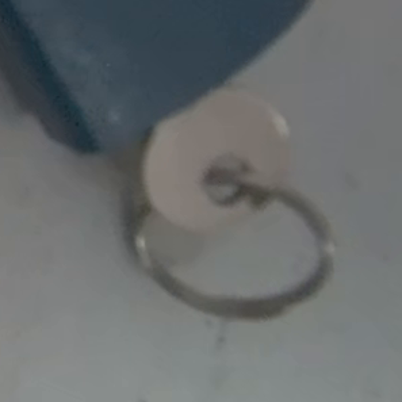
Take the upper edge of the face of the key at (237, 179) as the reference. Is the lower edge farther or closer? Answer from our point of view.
farther
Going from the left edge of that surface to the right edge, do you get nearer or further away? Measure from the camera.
further away
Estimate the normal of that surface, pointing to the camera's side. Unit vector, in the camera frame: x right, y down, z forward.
x=0.68, y=0.32, z=-0.66
